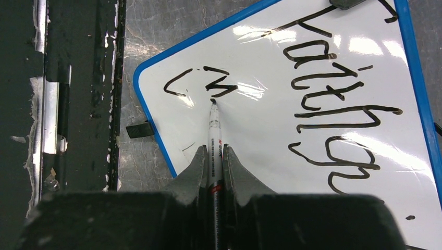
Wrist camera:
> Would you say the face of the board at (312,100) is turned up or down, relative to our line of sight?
down
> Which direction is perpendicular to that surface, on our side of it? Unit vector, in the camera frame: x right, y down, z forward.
x=-0.34, y=0.29, z=-0.89
